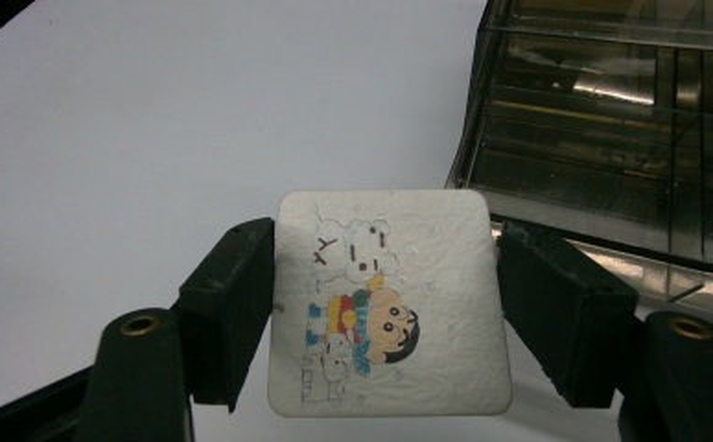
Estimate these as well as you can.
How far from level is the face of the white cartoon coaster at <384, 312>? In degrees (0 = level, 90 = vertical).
11°

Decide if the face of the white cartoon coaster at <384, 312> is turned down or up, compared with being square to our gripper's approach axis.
Up

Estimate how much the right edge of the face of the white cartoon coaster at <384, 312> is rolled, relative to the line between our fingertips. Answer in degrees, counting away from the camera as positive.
-2

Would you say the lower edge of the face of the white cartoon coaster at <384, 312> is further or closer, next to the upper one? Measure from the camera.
Closer

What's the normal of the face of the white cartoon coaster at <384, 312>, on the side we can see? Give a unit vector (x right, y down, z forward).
[-0.02, -0.36, -0.93]

